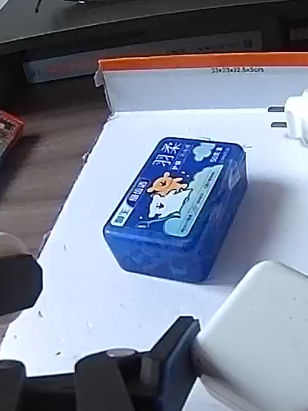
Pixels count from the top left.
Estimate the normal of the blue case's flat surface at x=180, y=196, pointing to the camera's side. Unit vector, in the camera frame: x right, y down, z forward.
(-0.23, -0.71, -0.66)

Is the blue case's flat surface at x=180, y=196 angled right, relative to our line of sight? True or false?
False

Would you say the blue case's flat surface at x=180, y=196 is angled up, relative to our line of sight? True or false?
True

